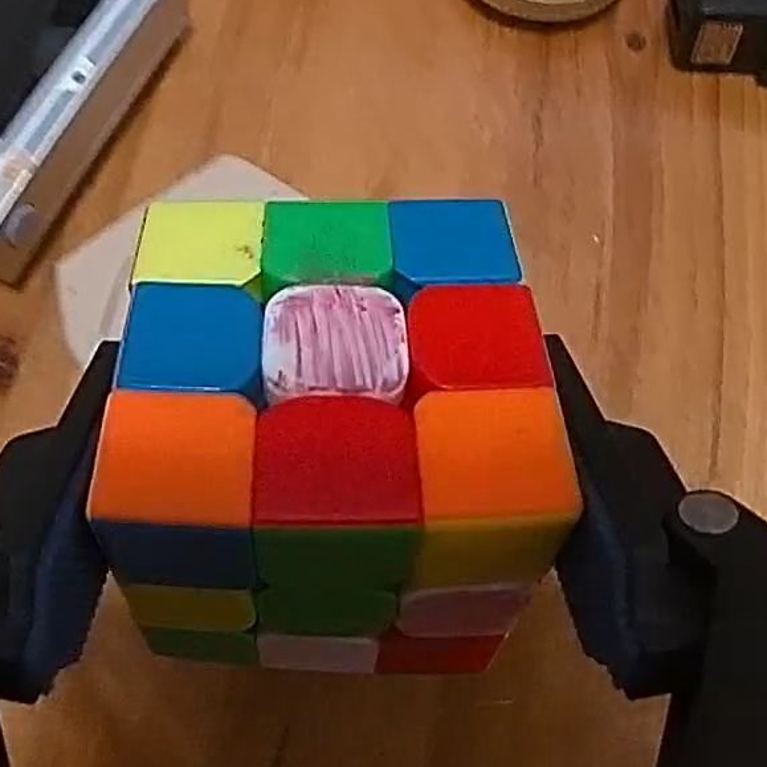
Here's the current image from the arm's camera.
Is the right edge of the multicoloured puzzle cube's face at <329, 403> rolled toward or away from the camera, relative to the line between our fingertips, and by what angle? 1 deg toward
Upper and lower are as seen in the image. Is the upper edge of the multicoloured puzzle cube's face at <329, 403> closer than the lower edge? no
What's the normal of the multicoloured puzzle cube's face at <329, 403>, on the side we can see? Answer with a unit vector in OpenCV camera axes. x=0.04, y=-0.54, z=-0.84
